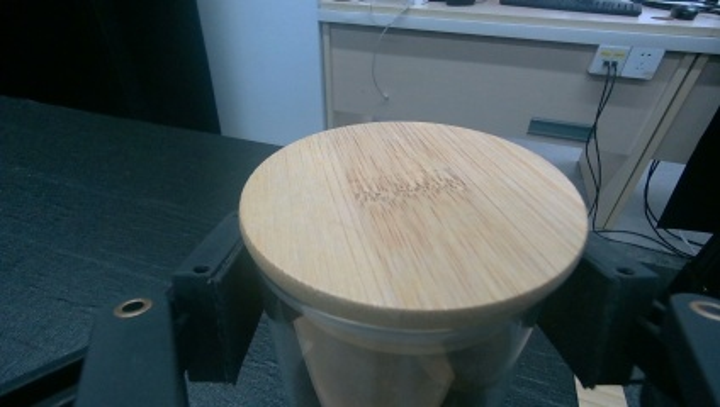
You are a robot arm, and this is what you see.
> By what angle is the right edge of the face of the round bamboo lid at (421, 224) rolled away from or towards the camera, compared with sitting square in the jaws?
0 deg
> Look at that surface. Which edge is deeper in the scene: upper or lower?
upper
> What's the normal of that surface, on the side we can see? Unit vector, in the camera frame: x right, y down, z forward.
[0.01, -0.81, -0.59]
